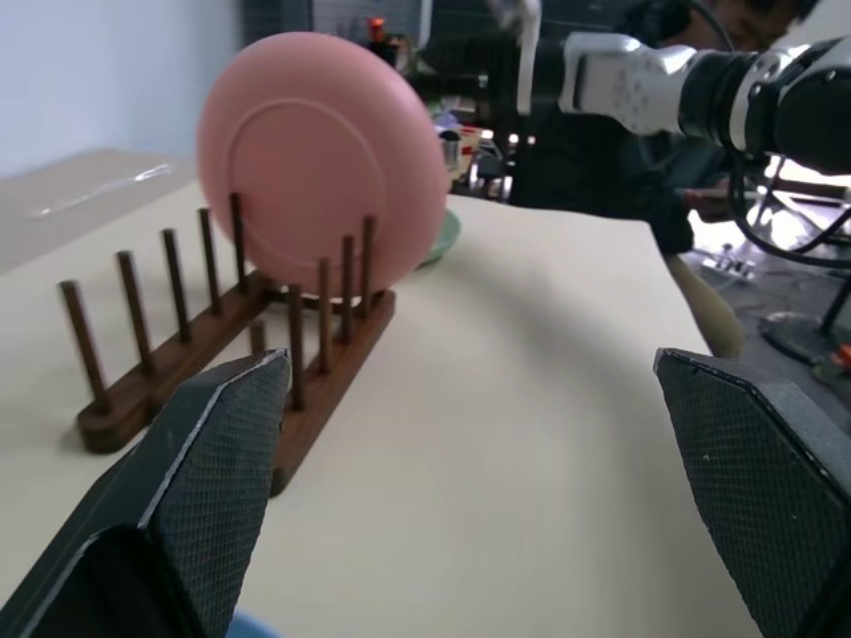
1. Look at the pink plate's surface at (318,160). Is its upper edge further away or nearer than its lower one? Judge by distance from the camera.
Nearer.
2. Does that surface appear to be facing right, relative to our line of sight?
No.
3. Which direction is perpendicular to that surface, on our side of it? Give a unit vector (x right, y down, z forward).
(-0.20, 0.46, -0.86)
